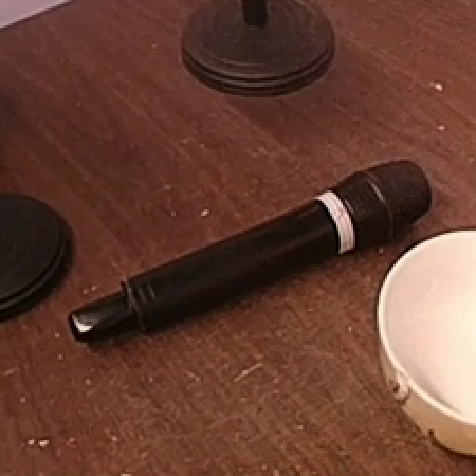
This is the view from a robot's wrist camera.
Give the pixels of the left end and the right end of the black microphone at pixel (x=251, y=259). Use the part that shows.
(x=72, y=335) and (x=427, y=177)
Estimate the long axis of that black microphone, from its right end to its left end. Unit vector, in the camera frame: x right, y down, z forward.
[-0.90, 0.38, -0.21]
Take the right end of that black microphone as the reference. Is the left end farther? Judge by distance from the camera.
no
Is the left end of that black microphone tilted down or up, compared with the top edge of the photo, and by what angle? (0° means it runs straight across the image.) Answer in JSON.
{"direction": "down", "degrees": 24}
